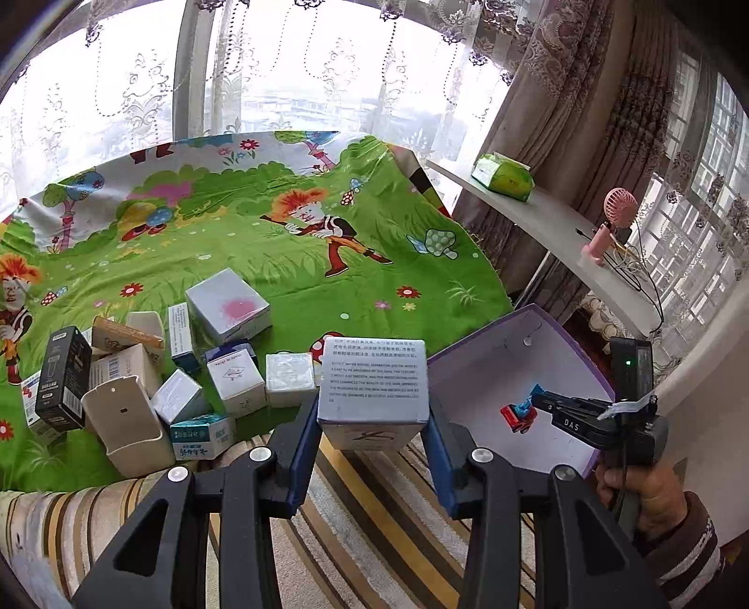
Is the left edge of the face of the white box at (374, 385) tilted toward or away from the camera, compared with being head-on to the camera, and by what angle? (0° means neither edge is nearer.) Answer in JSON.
{"direction": "toward", "degrees": 8}
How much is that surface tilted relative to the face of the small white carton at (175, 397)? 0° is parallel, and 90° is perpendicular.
21°
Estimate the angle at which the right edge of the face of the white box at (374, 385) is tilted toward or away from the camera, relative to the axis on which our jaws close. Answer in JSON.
{"direction": "away", "degrees": 6}
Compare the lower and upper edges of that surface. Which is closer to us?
lower
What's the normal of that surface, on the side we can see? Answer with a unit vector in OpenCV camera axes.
[0.13, -0.46, -0.88]
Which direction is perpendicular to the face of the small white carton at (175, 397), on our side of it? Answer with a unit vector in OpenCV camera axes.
[0.21, -0.73, -0.66]
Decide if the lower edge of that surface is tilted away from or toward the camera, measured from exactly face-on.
toward
